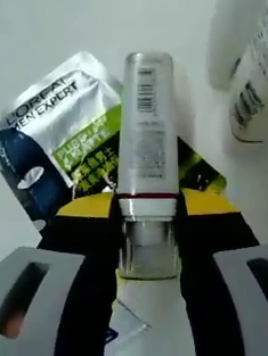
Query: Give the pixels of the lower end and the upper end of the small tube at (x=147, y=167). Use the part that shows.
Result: (x=145, y=279) and (x=147, y=52)
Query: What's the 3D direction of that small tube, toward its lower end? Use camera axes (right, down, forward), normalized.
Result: (-0.02, 0.99, -0.13)
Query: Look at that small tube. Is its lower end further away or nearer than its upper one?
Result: nearer
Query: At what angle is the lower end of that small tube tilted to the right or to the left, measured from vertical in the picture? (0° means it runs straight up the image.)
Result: 0°
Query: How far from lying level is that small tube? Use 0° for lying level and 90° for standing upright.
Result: 4°
